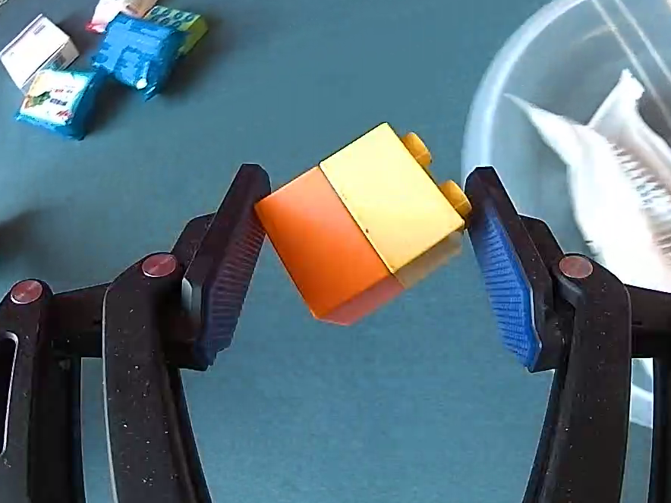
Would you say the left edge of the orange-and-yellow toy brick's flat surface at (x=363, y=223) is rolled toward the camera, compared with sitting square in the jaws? no
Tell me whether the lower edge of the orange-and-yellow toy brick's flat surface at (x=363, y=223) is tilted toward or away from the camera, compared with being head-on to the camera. toward
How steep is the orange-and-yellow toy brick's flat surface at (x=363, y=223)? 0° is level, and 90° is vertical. 14 deg
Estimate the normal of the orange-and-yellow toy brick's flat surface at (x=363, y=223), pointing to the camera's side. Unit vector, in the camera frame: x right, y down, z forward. (-0.23, -0.15, -0.96)
